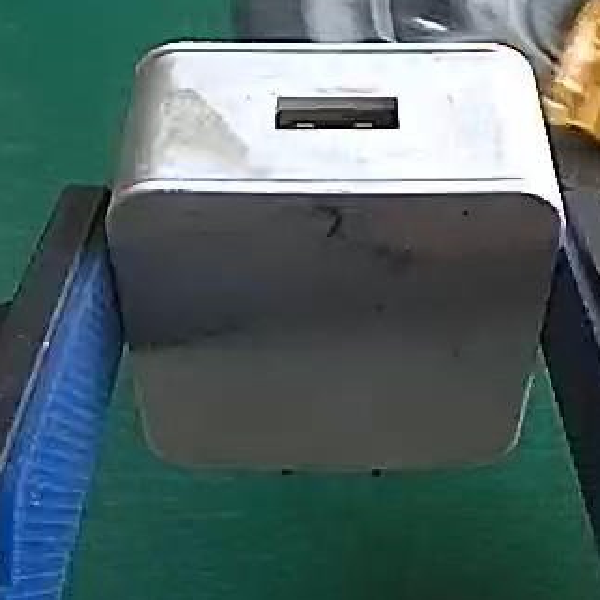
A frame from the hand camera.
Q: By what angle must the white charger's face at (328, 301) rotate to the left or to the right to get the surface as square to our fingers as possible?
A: 0°
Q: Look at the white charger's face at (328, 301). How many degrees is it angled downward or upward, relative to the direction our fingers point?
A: down by 10°
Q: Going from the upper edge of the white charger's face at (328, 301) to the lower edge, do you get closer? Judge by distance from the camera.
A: no
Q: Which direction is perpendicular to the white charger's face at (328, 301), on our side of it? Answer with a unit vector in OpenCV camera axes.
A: x=-0.02, y=0.68, z=-0.73
